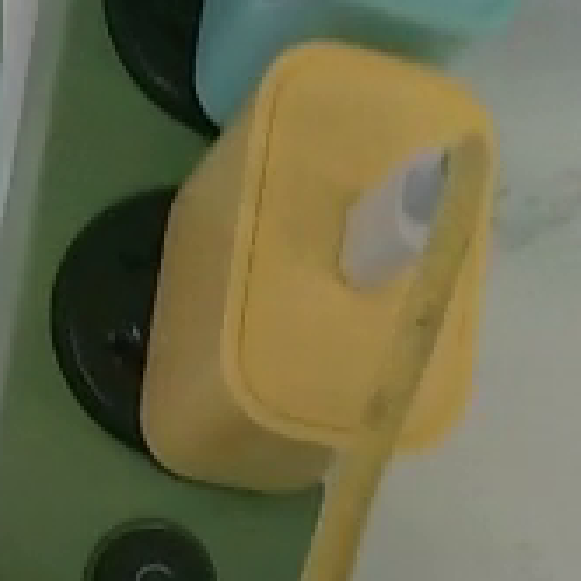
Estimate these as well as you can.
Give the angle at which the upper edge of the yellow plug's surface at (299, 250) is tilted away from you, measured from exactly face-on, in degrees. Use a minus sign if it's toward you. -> 16
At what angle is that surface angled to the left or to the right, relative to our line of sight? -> right by 15°
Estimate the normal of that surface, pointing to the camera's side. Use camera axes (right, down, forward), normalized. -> [0.25, -0.23, -0.94]
